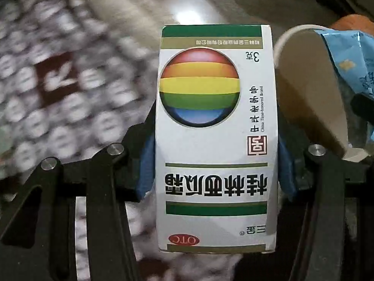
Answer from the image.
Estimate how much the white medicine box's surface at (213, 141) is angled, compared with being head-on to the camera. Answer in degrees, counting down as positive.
4
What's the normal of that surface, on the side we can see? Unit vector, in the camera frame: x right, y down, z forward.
(-0.12, 0.06, -0.99)
